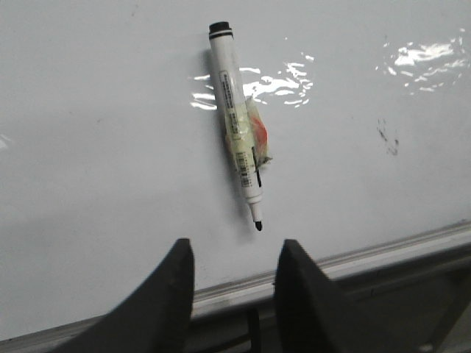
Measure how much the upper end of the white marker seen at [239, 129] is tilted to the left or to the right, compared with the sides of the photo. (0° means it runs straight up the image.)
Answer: 12° left
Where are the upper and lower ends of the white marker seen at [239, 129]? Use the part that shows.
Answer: [216, 22] and [260, 230]
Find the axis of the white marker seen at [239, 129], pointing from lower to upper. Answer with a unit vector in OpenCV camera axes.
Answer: [-0.21, -0.96, -0.20]
